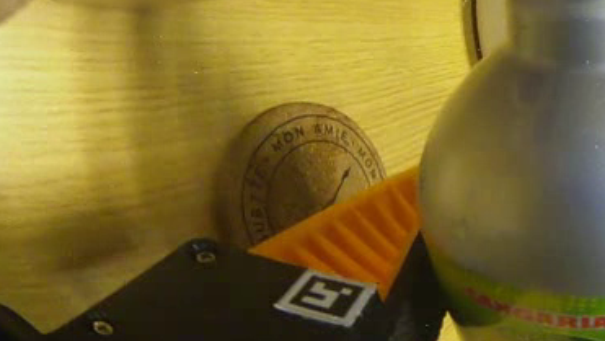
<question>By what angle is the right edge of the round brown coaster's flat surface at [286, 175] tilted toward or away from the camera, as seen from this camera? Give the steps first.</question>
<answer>Normal (right, down, forward): x=0.67, y=0.00, z=-0.74
Result: away from the camera by 41°</answer>
